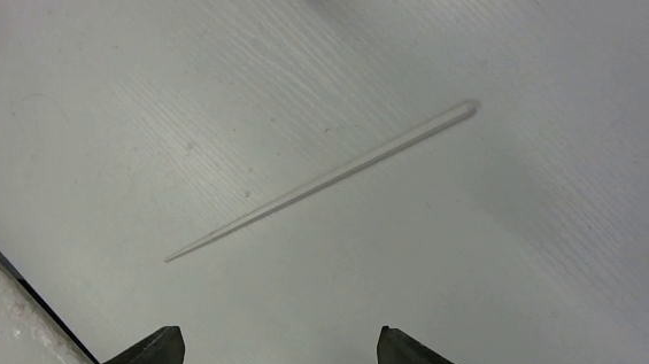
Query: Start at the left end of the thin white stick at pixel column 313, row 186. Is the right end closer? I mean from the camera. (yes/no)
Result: yes
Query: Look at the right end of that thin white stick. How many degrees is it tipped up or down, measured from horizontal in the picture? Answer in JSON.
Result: {"direction": "up", "degrees": 27}
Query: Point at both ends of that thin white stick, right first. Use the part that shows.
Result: column 478, row 104 and column 164, row 261
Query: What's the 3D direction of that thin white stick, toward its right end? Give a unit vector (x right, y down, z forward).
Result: (0.86, -0.42, -0.31)
